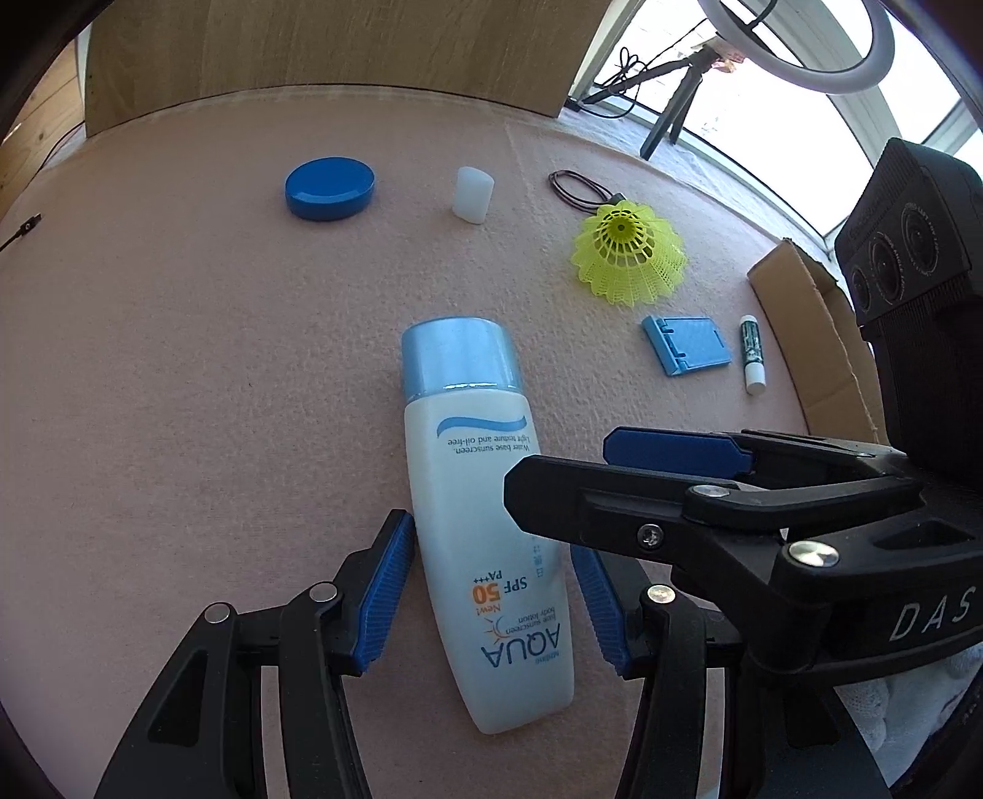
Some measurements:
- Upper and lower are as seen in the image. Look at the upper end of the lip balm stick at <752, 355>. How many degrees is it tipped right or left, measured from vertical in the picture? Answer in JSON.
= {"direction": "left", "degrees": 6}
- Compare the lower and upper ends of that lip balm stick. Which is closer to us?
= Lower
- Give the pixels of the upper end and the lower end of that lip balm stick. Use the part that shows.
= <747, 315> and <755, 394>
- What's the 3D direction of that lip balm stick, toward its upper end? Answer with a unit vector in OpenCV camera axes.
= x=0.32, y=-0.82, z=0.46
